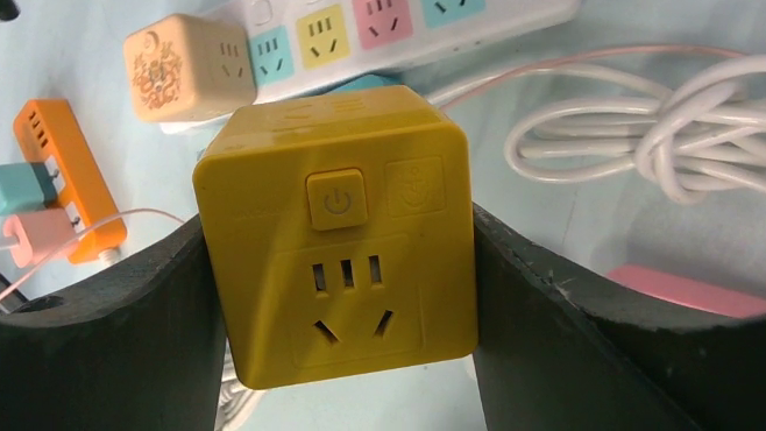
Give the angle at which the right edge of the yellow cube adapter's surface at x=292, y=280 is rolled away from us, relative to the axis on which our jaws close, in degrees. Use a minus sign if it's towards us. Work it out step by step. Normal (right, down, forward): x=0.13, y=0.37, z=-0.92
Line between the fingertips: x=1.00, y=0.00, z=0.06
Result: 4
